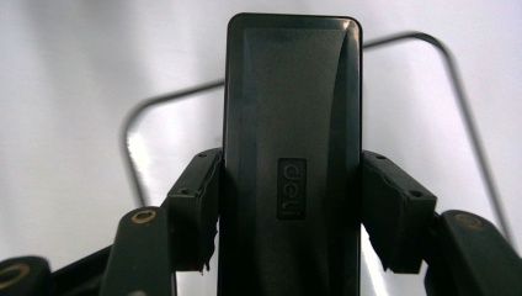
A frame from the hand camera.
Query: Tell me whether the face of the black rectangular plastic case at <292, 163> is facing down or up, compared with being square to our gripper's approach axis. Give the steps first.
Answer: Normal (right, down, forward): x=-0.05, y=-0.08, z=-1.00
Fingers: x=-0.01, y=-0.31, z=0.95
Result: up
